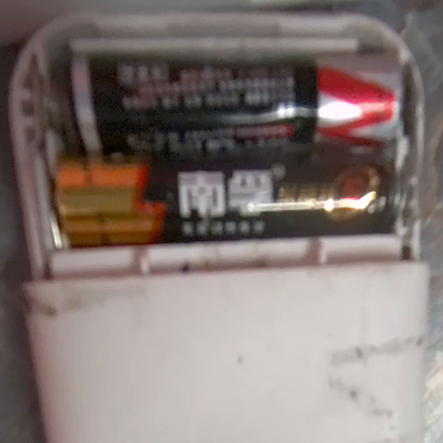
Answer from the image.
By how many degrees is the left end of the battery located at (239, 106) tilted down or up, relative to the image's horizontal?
2 degrees down

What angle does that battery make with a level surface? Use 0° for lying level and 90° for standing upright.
1 degree

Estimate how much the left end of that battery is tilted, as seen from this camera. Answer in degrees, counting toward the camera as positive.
7

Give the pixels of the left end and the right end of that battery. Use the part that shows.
(74, 113) and (404, 101)

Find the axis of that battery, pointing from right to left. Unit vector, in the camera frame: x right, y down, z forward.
[-0.99, 0.07, -0.08]

